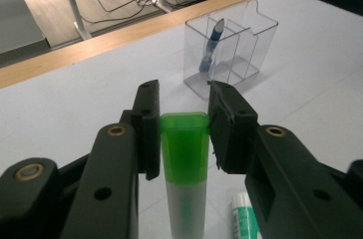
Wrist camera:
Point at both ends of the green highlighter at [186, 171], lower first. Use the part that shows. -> [189, 238] and [184, 113]
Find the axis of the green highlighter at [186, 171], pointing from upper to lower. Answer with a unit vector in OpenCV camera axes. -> (0.05, 0.88, 0.47)
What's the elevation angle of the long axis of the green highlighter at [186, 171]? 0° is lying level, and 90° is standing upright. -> 67°
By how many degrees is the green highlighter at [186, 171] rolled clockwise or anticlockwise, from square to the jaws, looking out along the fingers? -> 4° anticlockwise
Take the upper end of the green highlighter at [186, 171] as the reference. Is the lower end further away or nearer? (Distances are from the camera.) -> Further away
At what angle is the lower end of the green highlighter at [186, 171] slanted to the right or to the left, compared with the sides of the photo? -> 3° right
